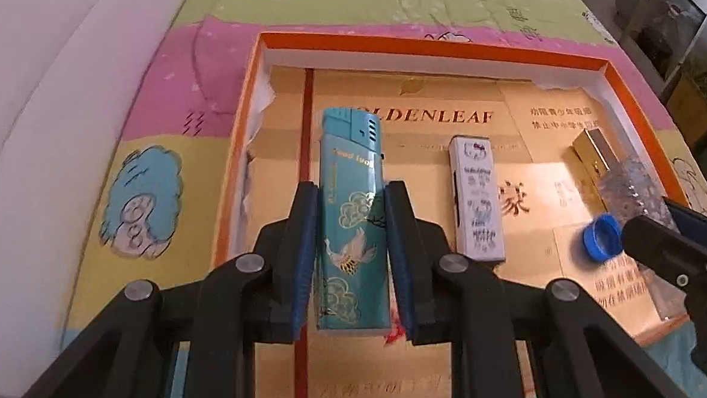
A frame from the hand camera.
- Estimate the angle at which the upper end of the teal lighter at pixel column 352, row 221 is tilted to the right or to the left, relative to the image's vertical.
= 2 degrees to the left
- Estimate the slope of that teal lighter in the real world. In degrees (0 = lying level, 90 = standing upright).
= 10 degrees
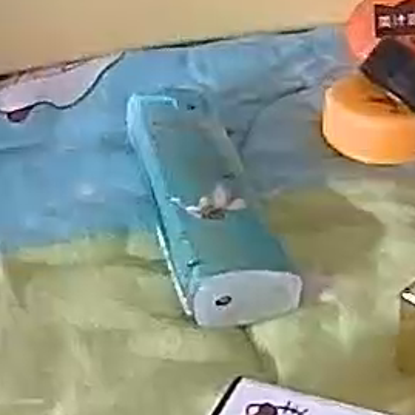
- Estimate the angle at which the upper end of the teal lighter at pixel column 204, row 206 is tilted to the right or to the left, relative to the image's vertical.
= 22 degrees to the left
